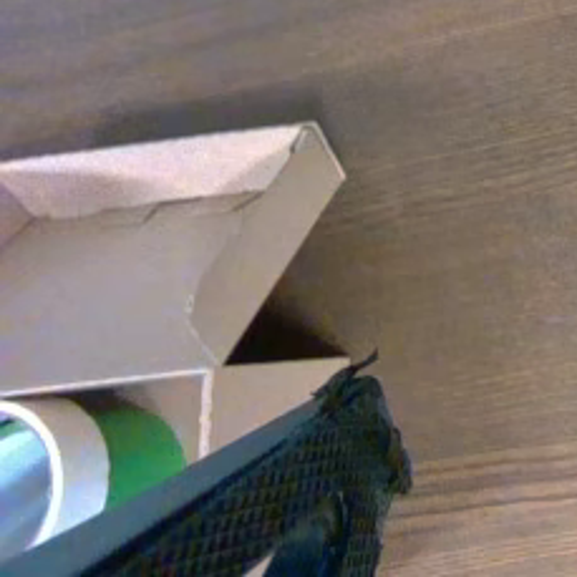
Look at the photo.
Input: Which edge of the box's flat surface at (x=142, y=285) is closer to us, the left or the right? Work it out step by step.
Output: Normal (right, down, forward): [-0.47, -0.73, -0.49]
Result: the right edge
